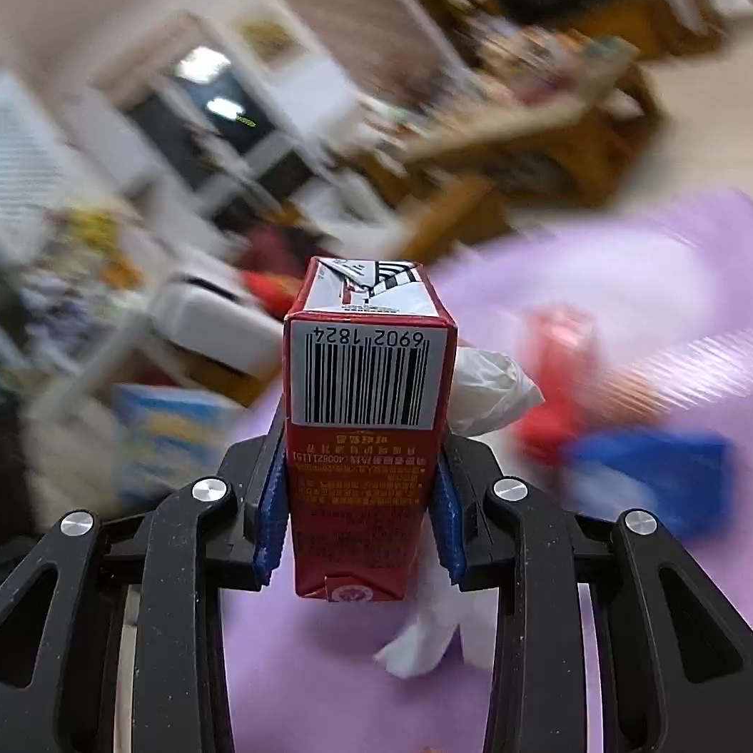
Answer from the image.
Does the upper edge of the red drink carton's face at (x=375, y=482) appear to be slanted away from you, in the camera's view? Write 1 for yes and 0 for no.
0
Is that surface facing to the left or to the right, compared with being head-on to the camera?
Right.
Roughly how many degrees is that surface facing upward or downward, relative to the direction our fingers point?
Down by 3°.
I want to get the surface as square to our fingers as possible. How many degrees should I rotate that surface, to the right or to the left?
Turn it left by 4°.
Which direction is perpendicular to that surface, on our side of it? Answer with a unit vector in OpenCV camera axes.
(0.12, 0.46, -0.88)
